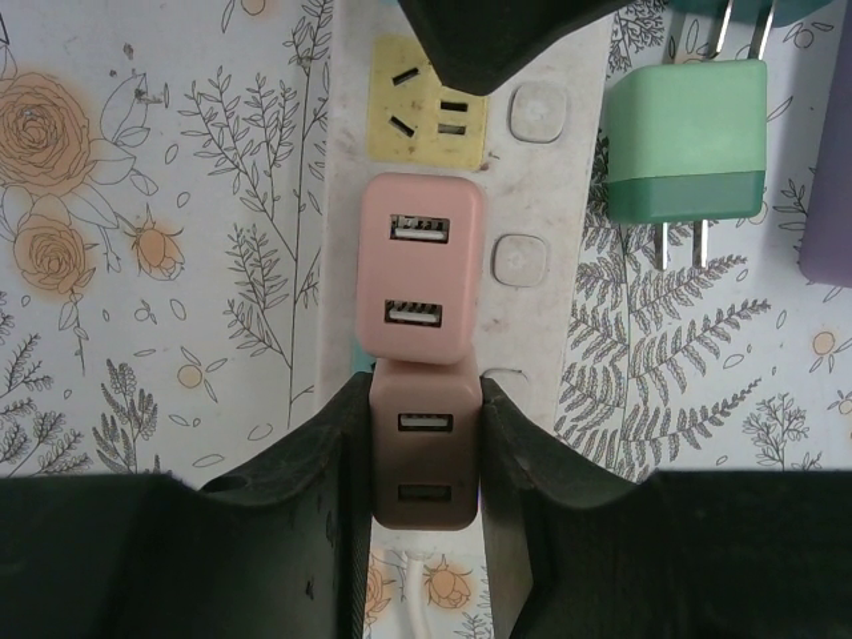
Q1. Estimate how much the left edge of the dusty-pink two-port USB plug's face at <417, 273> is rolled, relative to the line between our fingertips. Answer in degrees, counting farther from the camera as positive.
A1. 4

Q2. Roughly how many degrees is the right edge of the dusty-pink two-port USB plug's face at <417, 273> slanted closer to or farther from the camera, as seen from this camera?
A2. Closer by 6°

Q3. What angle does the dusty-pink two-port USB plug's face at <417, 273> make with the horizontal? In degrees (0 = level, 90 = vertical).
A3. 5°

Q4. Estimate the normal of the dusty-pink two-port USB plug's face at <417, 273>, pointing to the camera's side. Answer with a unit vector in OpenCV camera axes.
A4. (-0.09, 0.22, -0.97)

